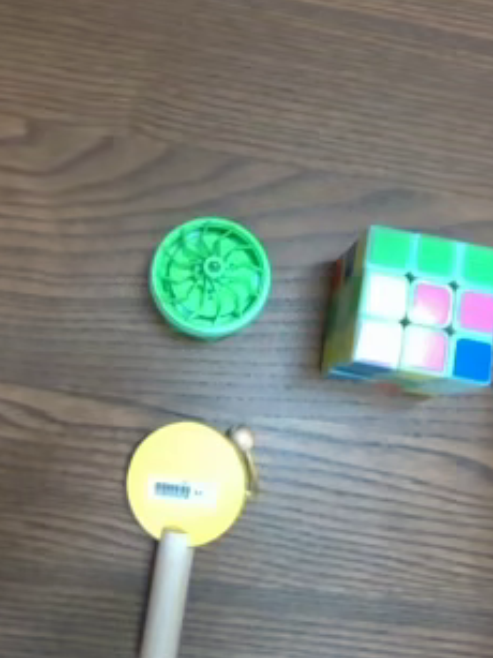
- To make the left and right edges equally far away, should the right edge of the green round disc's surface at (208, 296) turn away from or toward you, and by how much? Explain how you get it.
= Normal (right, down, forward): (0.12, -0.17, -0.98)
Result: turn it toward me by 4°
